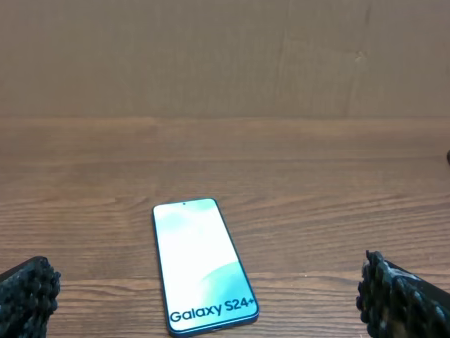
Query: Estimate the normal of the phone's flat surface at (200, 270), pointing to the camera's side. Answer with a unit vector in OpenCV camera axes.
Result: x=0.04, y=-0.84, z=-0.54
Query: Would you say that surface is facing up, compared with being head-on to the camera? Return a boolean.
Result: true
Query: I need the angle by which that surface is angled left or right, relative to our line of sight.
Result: 0°
